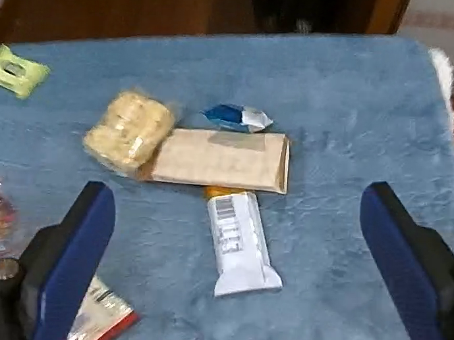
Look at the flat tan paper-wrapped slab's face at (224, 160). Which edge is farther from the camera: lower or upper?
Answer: the upper edge
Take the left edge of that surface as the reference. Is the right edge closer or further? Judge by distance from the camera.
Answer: closer
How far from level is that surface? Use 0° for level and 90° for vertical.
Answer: 13°
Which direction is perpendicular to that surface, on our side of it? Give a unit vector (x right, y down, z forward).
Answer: (-0.21, -0.48, -0.85)
